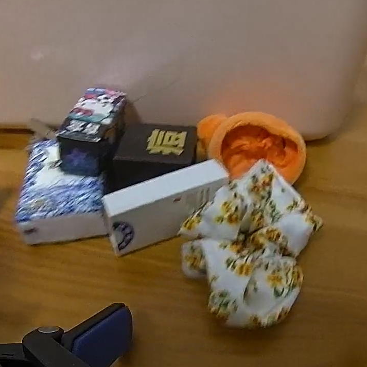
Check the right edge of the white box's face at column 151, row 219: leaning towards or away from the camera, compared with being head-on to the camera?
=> Away
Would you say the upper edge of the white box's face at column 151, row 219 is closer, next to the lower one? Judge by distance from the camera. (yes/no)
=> Yes
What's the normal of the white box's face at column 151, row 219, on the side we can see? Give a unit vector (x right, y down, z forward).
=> (0.40, 0.63, -0.66)
